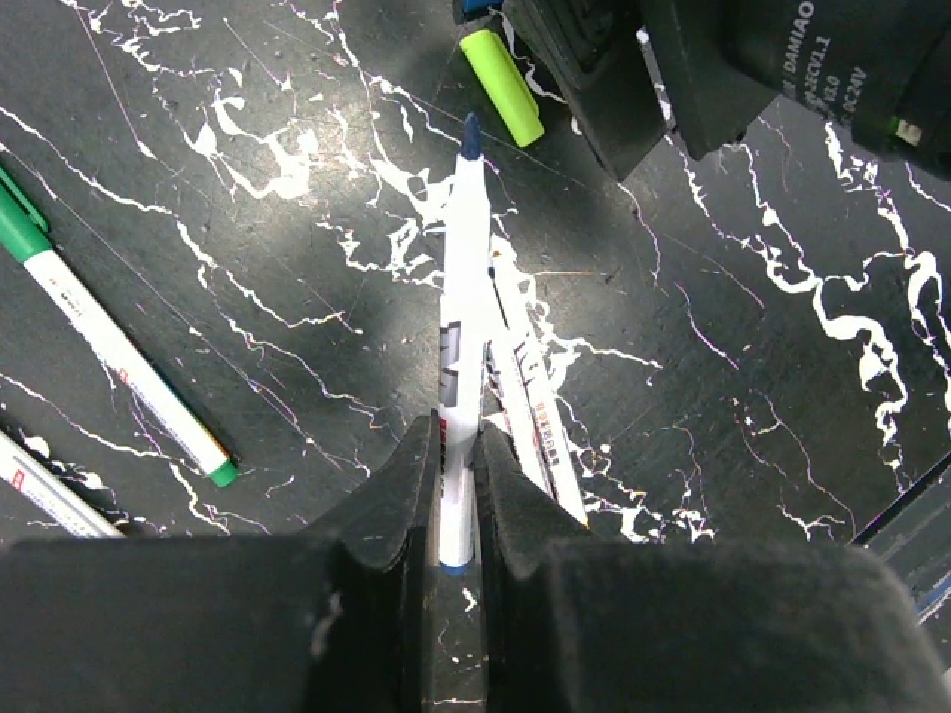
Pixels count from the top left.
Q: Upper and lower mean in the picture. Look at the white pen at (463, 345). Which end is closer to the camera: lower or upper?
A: the upper end
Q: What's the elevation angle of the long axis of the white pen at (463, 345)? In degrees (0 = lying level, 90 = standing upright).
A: 19 deg
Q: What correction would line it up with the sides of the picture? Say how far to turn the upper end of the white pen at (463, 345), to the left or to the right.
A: turn it 2 deg to the left
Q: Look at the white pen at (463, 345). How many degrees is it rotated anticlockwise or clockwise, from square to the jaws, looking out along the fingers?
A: 2 deg clockwise
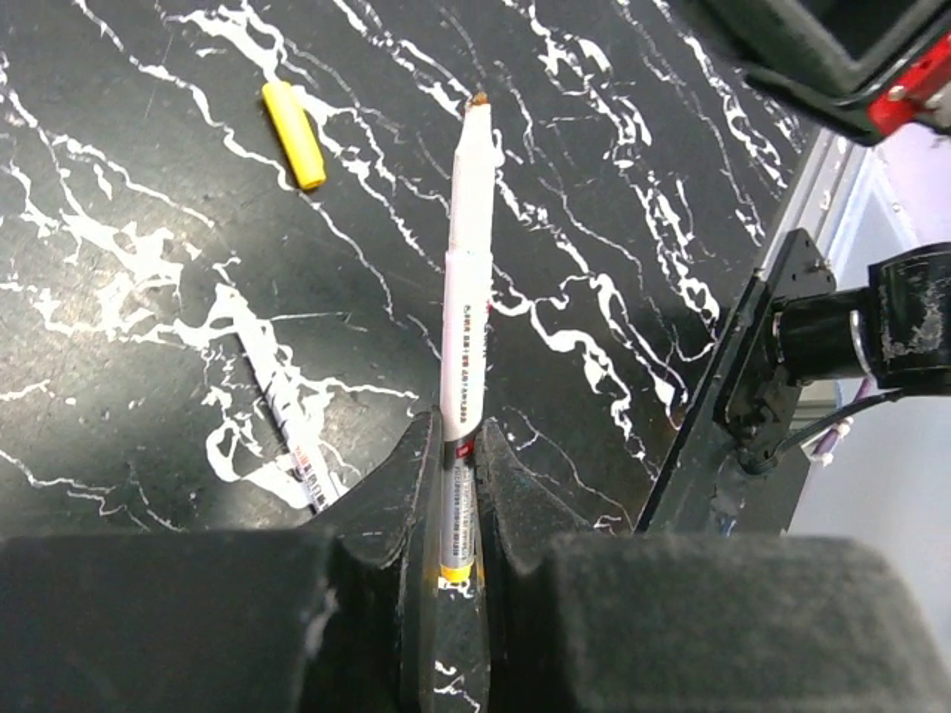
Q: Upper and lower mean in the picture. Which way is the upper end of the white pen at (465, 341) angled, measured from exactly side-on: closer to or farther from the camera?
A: closer to the camera
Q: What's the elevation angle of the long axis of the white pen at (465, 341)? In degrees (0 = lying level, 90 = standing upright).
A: 28 deg
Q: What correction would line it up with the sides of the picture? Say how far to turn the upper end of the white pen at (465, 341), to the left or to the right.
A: turn it 3 deg to the left
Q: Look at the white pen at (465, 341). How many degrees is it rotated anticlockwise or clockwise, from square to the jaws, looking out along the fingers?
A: 3 deg clockwise
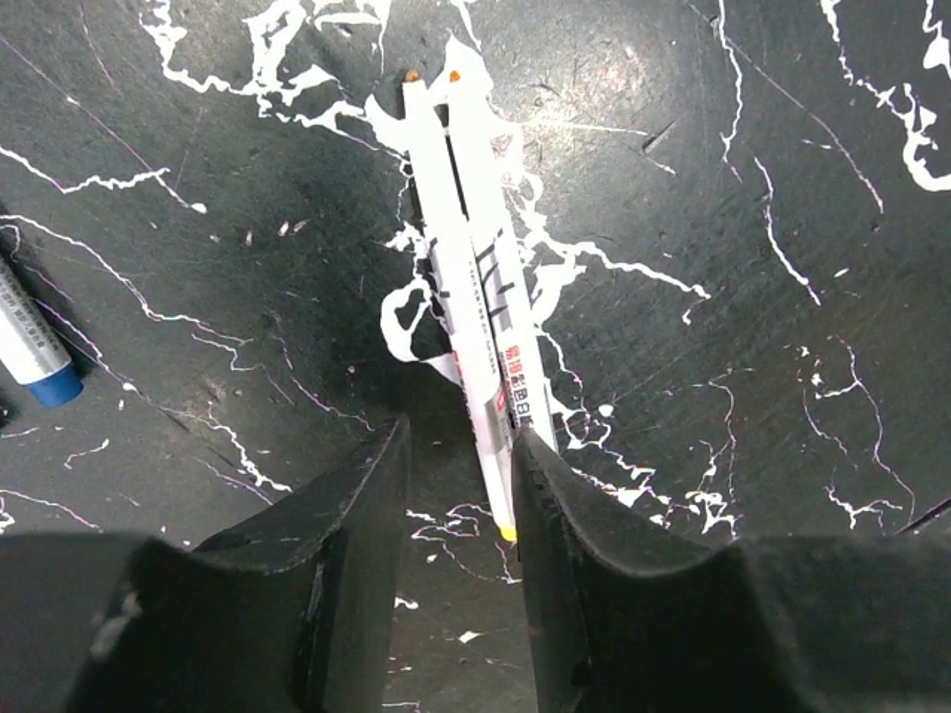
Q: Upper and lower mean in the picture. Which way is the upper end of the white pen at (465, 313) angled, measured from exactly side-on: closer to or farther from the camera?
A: closer to the camera
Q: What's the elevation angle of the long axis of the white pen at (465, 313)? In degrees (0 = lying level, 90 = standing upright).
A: 3 deg
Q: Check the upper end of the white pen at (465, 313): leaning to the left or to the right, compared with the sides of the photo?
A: to the left
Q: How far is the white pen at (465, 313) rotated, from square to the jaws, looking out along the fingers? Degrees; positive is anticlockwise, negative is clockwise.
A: 13
